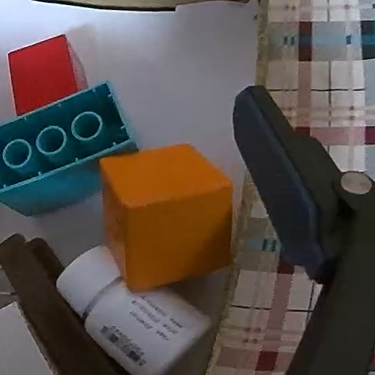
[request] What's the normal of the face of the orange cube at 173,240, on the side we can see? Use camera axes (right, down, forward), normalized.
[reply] (0.32, 0.48, -0.82)
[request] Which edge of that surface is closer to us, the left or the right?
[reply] the left edge
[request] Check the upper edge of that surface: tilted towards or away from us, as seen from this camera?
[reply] towards us
